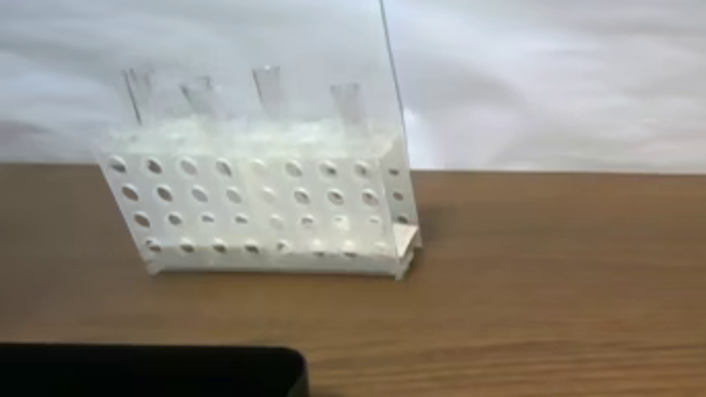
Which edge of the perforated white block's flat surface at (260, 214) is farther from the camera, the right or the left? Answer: the left edge
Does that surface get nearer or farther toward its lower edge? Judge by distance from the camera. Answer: farther
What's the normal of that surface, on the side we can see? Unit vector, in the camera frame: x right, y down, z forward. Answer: (-0.37, 0.40, -0.83)
